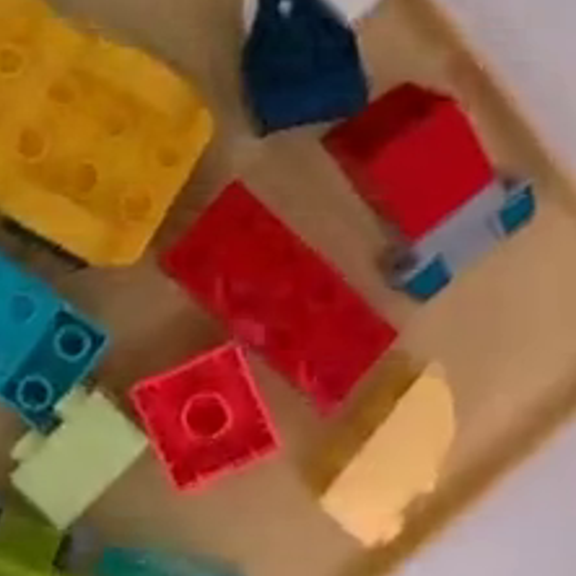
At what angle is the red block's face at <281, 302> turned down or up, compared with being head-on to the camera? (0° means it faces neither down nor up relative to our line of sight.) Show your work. Normal (right, down, forward): x=0.11, y=0.00, z=-0.99
Result: down by 1 deg
